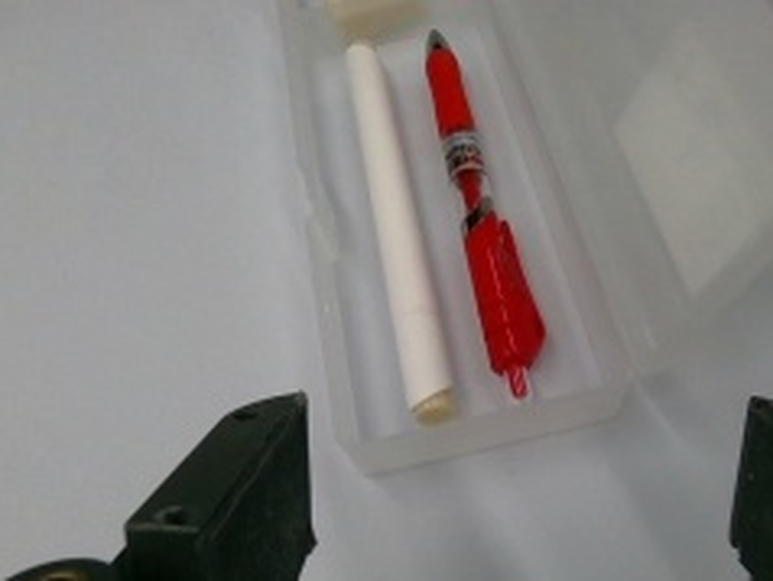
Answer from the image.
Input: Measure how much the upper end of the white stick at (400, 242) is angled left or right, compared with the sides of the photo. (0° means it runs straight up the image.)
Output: left by 11 degrees
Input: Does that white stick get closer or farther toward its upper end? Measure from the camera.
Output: farther
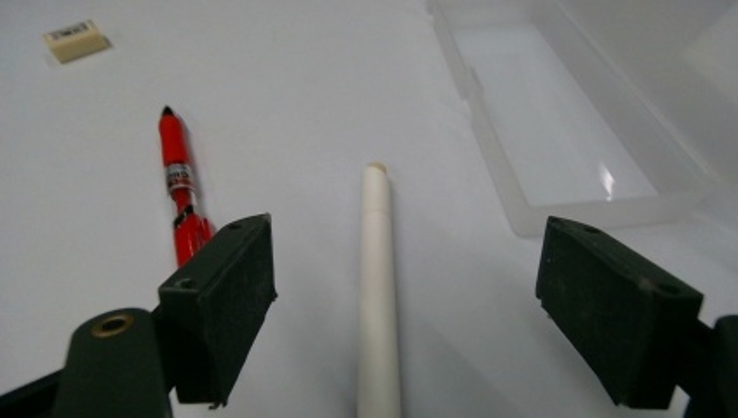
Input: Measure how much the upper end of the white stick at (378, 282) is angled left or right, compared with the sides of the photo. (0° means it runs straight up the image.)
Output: left by 1 degree
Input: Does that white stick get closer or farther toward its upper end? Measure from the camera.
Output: farther
